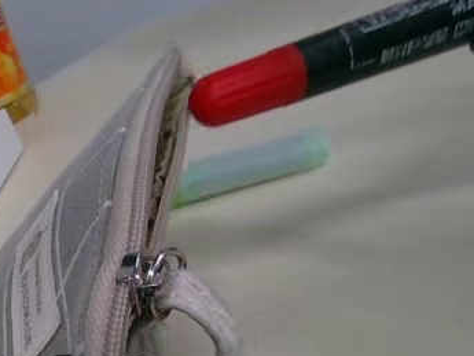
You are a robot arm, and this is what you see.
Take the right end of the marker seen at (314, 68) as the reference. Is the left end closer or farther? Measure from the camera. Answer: closer
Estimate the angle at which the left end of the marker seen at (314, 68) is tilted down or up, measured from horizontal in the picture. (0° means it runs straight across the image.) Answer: down by 18 deg
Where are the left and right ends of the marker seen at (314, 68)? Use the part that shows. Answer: (190, 108) and (473, 15)
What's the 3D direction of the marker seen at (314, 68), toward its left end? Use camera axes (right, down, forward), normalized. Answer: x=-0.88, y=0.26, z=-0.39
